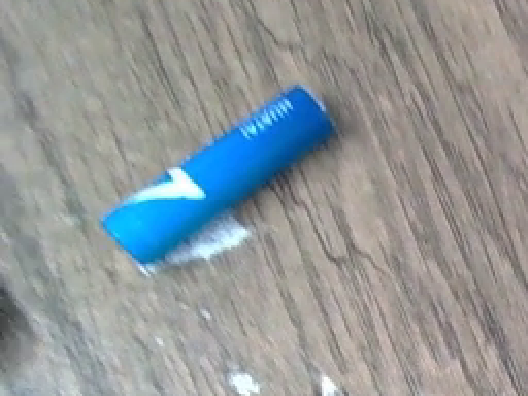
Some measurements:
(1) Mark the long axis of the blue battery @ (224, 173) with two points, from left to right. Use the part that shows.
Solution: (121, 245) and (321, 104)
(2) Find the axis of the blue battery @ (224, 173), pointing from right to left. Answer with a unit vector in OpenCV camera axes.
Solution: [-0.78, 0.62, -0.08]
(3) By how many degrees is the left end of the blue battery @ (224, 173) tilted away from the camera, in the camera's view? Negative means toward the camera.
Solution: -4
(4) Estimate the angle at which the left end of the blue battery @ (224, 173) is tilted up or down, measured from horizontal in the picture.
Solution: Down by 35 degrees.
